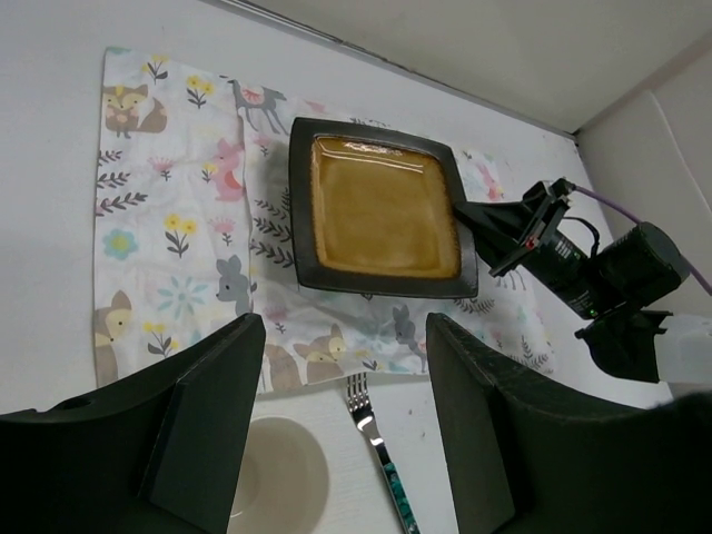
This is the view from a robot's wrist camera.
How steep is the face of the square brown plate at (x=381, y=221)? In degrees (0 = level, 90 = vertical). 10 degrees.
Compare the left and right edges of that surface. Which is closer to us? Left.
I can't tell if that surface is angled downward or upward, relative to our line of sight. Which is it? Up.
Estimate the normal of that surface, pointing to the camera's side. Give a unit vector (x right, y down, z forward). (0.35, -0.41, -0.84)
